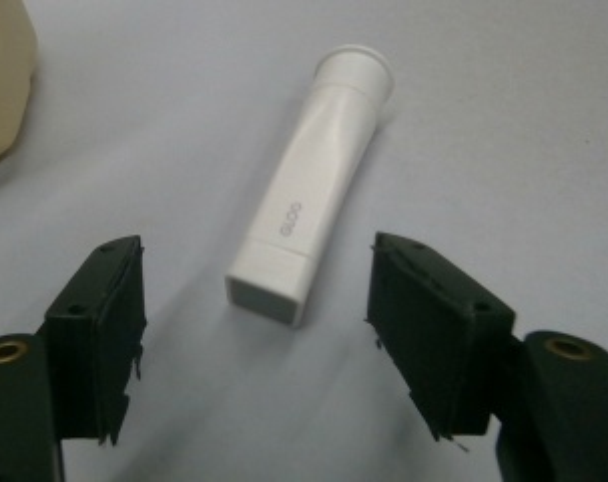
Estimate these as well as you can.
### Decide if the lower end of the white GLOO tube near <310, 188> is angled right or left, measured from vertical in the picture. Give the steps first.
Ends: lower <257, 313>; upper <369, 48>
Result: Left.

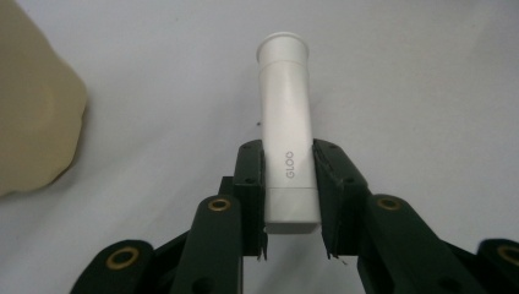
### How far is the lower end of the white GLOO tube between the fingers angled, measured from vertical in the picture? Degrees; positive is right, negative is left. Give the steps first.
Ends: lower <293, 233>; upper <279, 33>
Result: 4

